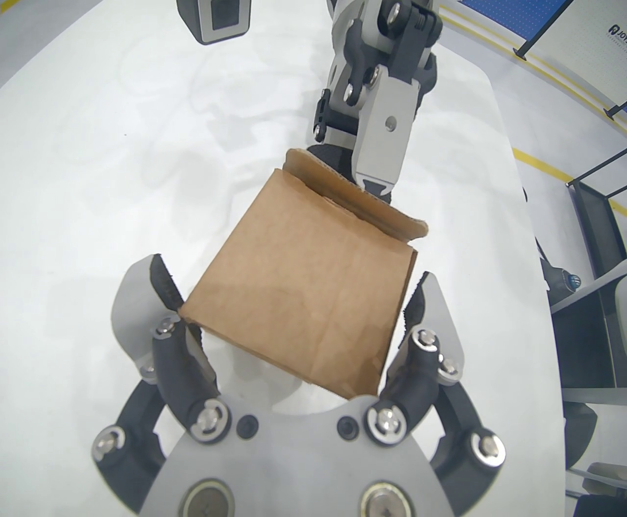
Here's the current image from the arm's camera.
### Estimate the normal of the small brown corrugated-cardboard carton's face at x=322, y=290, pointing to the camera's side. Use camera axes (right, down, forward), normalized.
x=0.31, y=-0.32, z=-0.90

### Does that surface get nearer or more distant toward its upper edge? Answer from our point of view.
more distant

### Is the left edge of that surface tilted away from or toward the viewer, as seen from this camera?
toward

